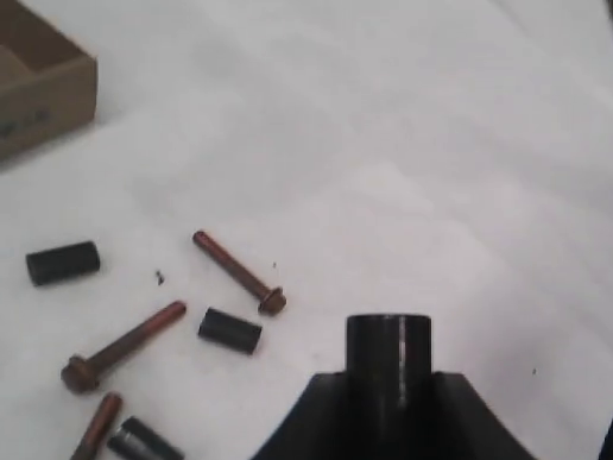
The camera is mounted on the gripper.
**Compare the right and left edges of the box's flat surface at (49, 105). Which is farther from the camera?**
right

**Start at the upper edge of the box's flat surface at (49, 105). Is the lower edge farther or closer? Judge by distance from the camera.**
farther

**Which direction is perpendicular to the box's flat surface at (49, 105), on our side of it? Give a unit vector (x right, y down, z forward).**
x=0.75, y=0.62, z=-0.23

